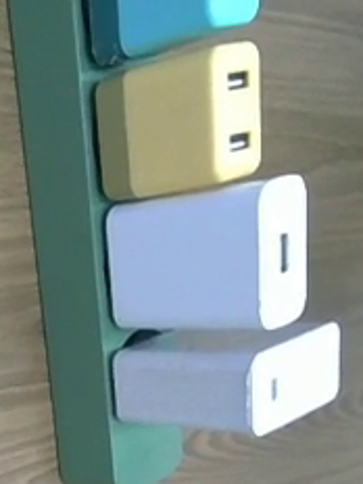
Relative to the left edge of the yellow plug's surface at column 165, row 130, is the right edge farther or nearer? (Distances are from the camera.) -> Nearer
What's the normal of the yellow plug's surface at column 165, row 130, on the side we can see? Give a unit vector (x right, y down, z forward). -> x=-0.51, y=0.16, z=-0.84
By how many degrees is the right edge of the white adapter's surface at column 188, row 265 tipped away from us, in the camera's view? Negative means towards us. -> -34
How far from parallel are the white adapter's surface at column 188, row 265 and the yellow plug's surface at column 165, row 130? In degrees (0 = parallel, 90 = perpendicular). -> 3 deg
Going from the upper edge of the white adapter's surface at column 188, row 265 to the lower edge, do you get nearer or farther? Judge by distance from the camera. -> Farther
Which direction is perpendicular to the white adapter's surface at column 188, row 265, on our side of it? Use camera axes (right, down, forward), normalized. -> x=-0.55, y=0.16, z=-0.82
